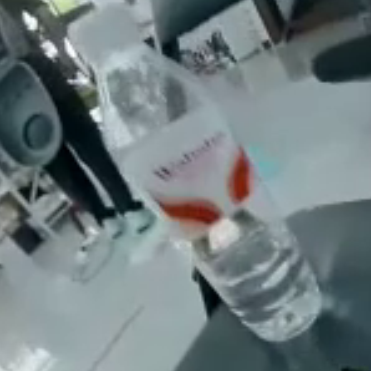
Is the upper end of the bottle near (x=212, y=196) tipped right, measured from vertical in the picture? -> no
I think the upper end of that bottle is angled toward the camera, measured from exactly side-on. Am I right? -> yes
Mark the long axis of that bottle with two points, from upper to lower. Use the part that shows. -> (x=113, y=46) and (x=307, y=328)
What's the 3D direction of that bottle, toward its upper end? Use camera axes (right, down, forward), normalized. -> (-0.56, -0.79, -0.25)
